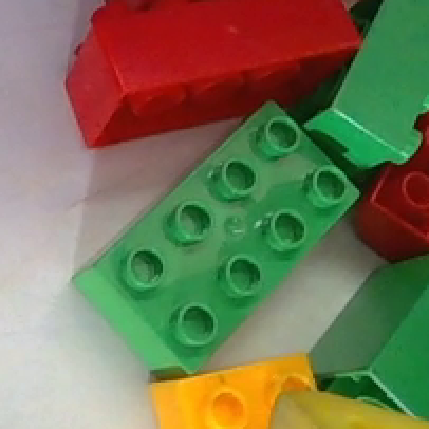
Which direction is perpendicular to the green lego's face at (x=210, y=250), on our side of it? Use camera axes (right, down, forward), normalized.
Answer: x=0.41, y=-0.24, z=-0.88
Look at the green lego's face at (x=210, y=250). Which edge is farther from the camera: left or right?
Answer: Right
